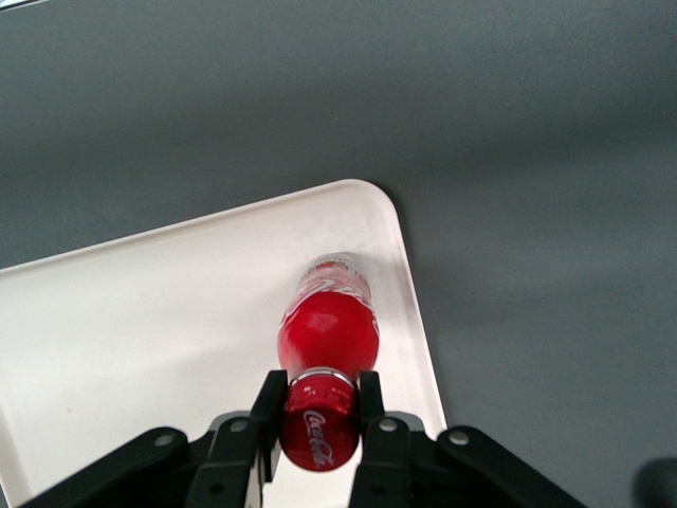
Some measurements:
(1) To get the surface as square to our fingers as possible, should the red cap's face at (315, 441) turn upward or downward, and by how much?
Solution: turn it 5 degrees up
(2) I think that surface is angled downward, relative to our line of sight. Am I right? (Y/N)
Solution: Y
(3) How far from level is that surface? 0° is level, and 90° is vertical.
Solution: 6 degrees
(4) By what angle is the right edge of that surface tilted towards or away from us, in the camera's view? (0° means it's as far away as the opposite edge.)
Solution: 4 degrees towards
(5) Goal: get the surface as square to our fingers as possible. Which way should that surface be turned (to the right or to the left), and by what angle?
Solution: turn it 1 degree left
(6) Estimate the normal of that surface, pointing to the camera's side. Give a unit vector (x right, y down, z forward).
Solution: x=0.00, y=0.21, z=-0.98
